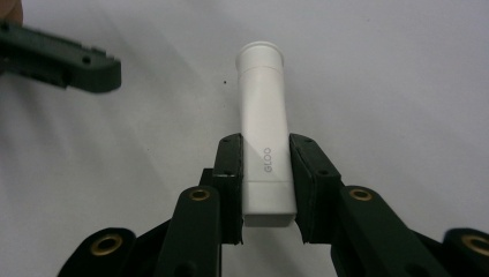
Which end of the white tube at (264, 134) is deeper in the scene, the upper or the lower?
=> The upper end.
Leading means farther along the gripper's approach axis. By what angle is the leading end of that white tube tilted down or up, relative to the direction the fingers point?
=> Up by 40°.
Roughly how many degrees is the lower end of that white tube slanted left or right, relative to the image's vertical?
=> Right by 4°.
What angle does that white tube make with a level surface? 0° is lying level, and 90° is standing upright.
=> 1°.
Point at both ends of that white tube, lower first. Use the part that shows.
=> (270, 226) and (258, 41)
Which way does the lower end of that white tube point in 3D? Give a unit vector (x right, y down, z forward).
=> [0.01, 0.85, -0.53]
